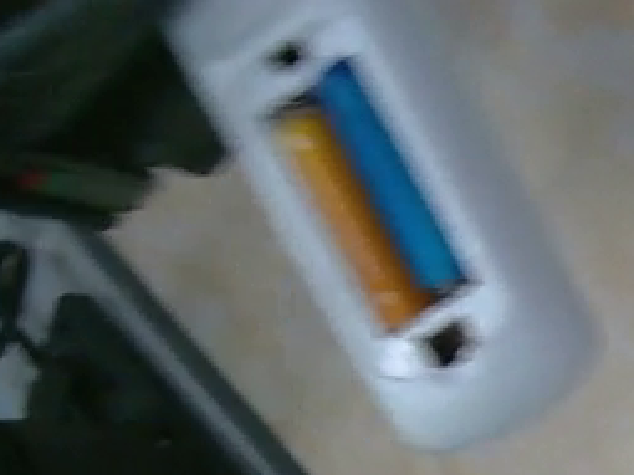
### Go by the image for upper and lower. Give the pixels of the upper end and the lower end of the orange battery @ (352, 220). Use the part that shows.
(292, 108) and (407, 323)

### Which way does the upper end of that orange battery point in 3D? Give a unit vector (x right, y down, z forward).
(-0.42, -0.85, 0.31)

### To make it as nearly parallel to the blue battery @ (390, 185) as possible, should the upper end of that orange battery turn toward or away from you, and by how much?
0°

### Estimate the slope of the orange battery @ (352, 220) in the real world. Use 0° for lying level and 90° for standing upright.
13°

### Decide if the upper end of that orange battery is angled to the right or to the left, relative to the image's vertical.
to the left

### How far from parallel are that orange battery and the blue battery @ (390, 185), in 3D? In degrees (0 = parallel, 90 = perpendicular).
2°

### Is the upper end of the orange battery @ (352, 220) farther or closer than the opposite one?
farther

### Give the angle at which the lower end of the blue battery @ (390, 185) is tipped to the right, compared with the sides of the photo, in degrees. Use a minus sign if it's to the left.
29

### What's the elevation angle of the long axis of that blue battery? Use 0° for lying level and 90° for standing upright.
14°

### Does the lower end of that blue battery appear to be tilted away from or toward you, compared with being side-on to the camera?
toward me

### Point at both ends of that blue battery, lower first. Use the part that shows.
(450, 291) and (325, 70)

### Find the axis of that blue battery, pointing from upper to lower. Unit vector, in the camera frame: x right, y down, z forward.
(0.45, 0.84, -0.30)

